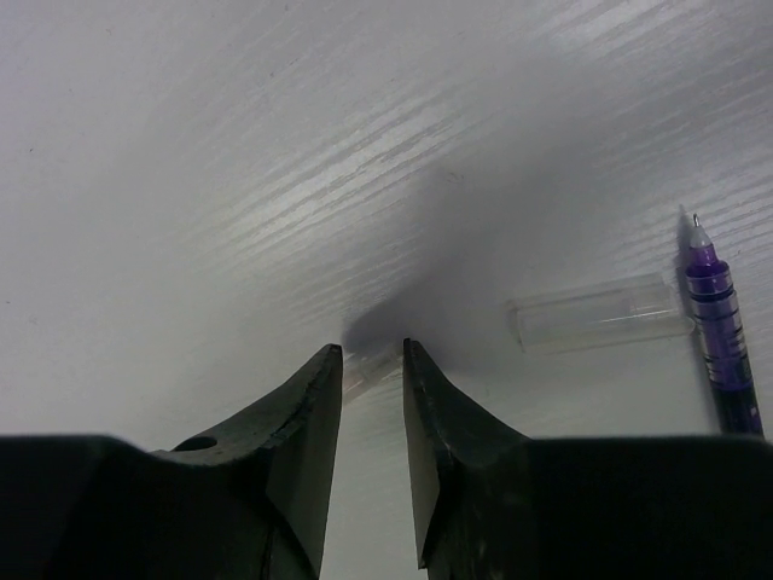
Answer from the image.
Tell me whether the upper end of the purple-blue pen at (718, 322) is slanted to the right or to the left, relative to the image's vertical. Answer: To the left
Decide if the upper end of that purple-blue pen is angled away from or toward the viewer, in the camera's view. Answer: Toward the viewer
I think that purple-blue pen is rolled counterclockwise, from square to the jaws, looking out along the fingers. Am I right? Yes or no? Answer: Yes
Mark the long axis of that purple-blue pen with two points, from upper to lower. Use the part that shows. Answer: (693, 215) and (744, 435)
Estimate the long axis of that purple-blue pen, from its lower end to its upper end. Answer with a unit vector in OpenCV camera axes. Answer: [-0.37, -0.90, -0.22]
